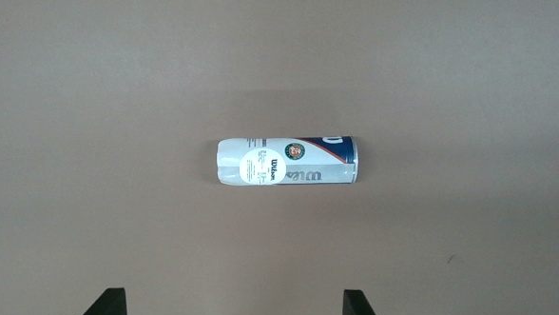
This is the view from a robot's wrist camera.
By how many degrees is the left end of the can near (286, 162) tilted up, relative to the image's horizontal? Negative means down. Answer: -1
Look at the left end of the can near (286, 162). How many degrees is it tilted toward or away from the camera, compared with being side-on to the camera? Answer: 5° toward.
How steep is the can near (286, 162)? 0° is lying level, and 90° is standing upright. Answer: 1°.
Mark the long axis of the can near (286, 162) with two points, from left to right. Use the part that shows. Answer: (217, 163) and (357, 160)
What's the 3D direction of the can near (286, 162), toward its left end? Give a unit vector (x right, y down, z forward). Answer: (-1.00, 0.02, -0.06)
